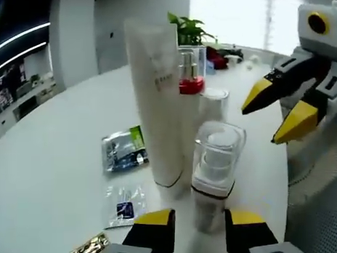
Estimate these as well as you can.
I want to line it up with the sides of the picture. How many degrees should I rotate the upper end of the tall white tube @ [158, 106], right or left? turn it 5° right
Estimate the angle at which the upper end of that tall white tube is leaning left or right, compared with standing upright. 0°
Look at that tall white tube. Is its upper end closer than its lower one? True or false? true
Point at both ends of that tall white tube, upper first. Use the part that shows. [154, 16] and [170, 197]
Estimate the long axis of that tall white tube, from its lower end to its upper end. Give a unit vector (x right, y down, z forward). (-0.08, -0.88, -0.46)
